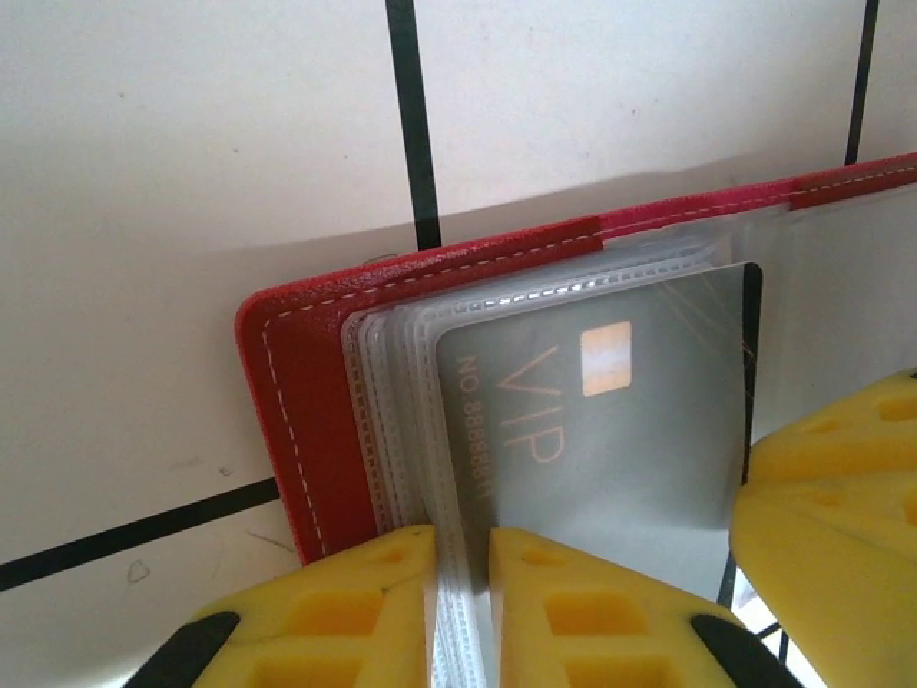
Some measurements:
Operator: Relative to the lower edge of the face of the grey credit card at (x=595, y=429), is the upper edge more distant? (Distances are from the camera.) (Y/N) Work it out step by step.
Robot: Normal (right, down, forward): x=0.32, y=0.28, z=-0.91
Result: N
